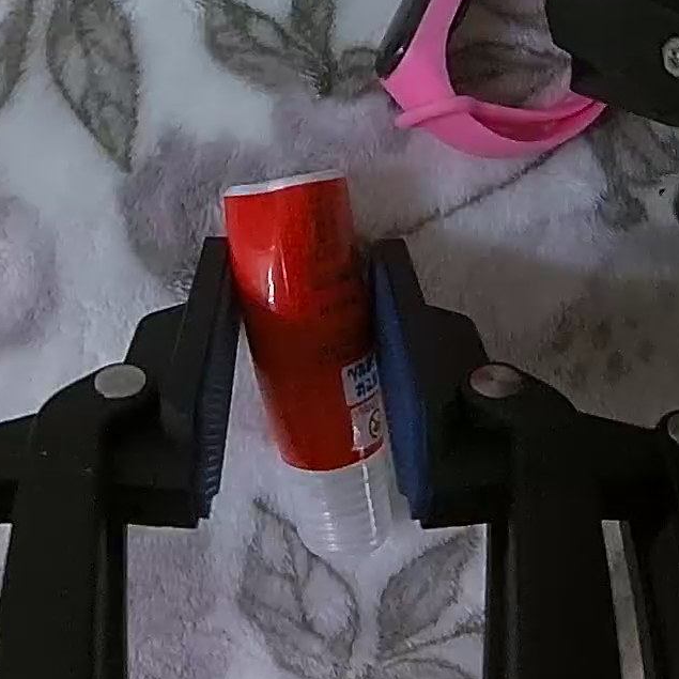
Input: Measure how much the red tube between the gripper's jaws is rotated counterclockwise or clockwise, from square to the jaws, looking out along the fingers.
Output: 10 degrees CCW.
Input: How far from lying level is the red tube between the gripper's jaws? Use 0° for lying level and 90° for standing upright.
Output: 5 degrees.
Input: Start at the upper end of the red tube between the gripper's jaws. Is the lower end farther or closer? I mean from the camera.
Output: Farther.
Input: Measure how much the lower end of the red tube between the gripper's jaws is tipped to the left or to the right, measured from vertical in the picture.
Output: 9 degrees right.
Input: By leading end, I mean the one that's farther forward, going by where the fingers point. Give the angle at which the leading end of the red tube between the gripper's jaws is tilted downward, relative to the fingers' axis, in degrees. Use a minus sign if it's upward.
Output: -68
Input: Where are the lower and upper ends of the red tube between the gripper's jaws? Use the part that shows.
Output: (334, 471) and (285, 177)
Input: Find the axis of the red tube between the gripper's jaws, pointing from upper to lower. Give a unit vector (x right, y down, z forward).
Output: (0.15, 0.95, 0.27)
